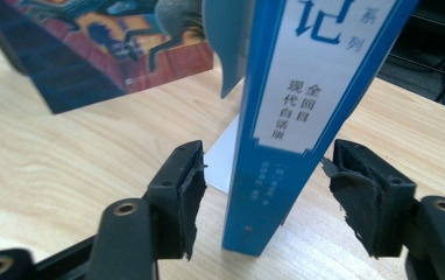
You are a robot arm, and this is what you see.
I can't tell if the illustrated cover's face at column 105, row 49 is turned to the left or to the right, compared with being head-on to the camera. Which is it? right
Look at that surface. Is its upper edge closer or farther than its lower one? closer
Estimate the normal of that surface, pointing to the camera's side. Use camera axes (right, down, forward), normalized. [0.51, 0.64, -0.58]
